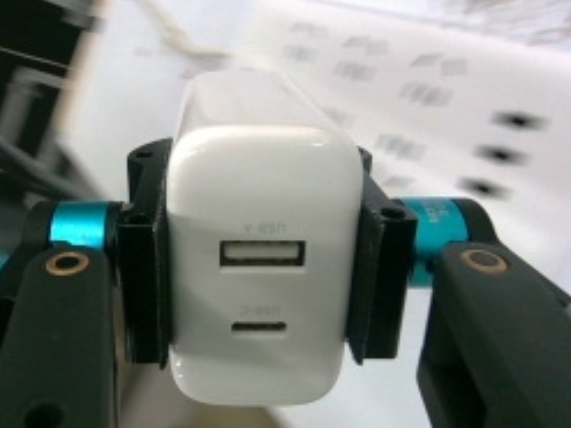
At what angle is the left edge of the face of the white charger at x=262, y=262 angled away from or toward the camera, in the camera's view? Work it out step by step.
Normal (right, down, forward): x=0.15, y=0.40, z=-0.91
Result: 7 deg toward.

